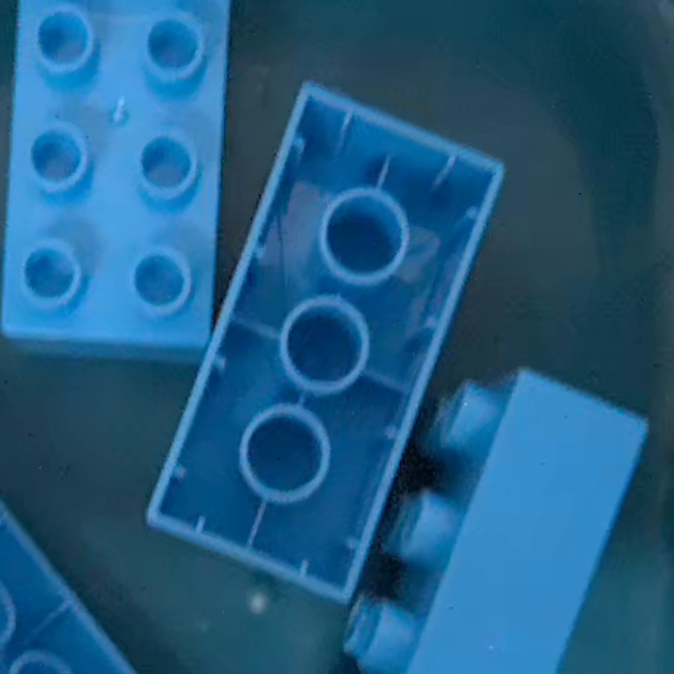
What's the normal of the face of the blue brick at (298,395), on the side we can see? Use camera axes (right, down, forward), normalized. (0.16, -0.16, -0.97)
